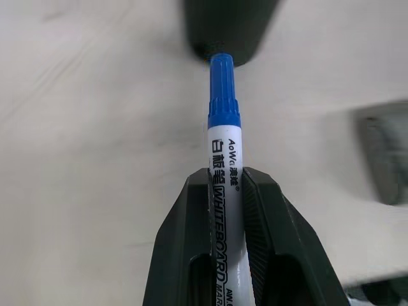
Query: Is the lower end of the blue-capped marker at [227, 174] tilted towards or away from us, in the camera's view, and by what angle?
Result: 20° towards
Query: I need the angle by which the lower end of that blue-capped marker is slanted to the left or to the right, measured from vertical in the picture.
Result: 3° right
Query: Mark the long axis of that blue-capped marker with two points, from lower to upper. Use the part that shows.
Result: [234, 305] and [221, 53]
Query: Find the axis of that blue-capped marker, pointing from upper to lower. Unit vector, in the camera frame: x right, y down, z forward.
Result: x=0.02, y=0.93, z=-0.36
